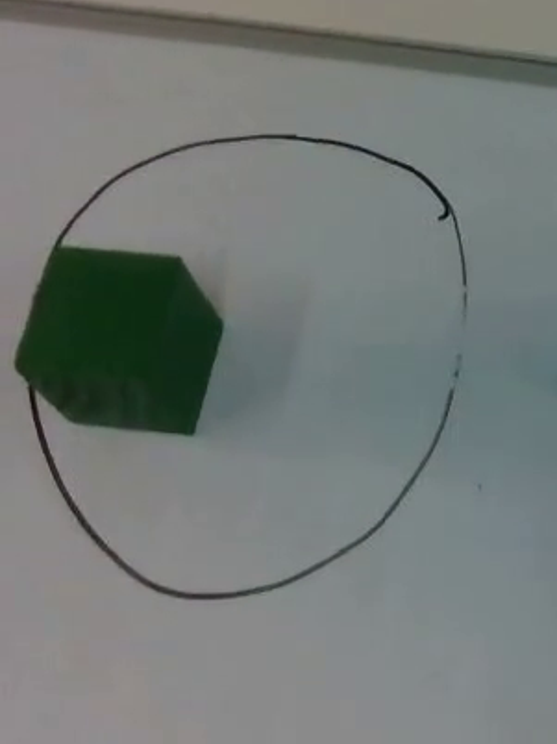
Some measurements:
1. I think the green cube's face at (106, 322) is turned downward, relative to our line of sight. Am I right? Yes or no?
No.
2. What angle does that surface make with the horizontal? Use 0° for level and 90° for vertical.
2°.
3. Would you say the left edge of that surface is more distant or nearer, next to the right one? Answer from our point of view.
More distant.
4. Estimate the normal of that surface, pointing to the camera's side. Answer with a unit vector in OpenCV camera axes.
[-0.24, -0.43, -0.87]
